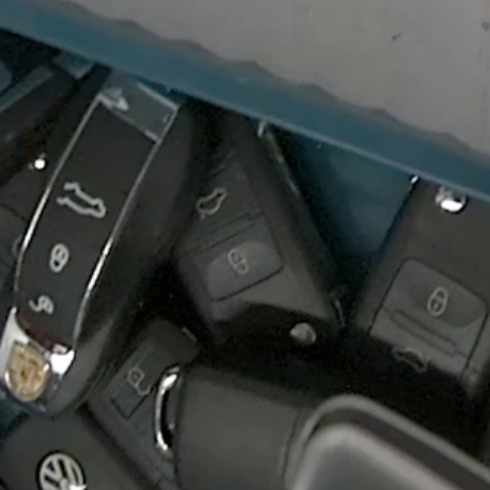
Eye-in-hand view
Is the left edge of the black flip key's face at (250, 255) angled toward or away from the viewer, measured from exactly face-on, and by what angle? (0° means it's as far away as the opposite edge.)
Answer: away by 24°
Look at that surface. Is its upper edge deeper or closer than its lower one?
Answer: closer
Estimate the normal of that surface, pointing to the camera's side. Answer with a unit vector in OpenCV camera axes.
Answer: [-0.40, 0.20, -0.89]
